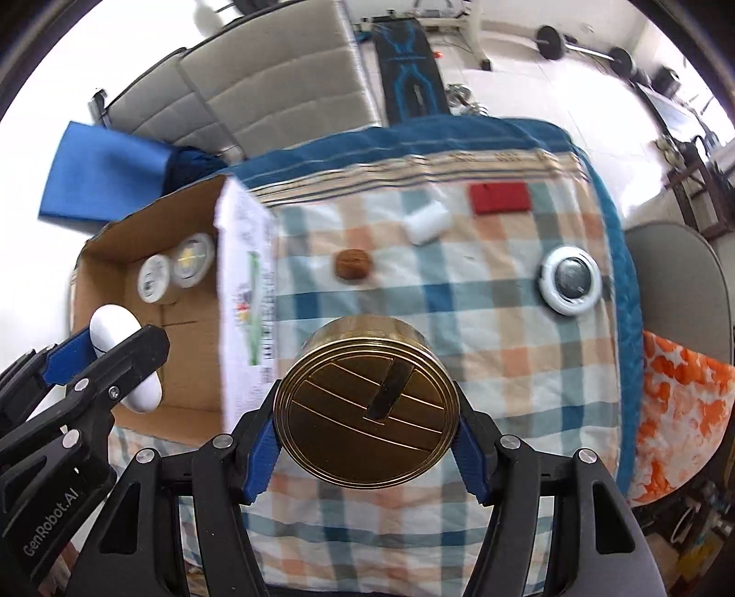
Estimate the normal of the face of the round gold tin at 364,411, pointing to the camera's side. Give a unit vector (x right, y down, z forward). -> (-0.06, 0.07, -1.00)
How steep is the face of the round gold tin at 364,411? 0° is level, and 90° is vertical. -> 14 degrees
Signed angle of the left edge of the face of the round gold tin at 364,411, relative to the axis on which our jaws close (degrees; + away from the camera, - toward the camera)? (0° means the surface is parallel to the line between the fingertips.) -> 4
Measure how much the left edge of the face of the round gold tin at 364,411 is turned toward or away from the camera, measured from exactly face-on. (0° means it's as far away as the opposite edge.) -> away from the camera by 5 degrees
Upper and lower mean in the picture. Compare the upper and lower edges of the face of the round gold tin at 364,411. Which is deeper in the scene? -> the lower edge
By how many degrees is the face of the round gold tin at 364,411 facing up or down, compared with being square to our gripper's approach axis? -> up by 8 degrees
